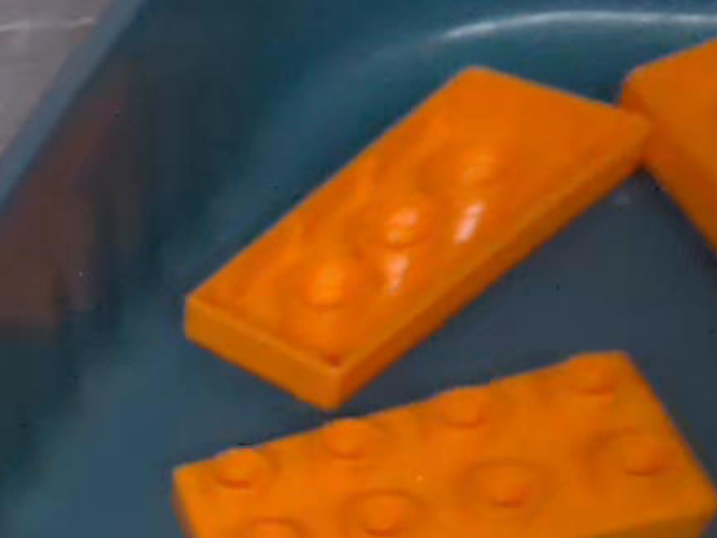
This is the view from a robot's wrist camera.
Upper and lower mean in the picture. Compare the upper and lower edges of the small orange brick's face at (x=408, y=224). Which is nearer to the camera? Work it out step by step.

Normal (right, down, forward): x=0.16, y=-0.59, z=-0.79
Result: the lower edge

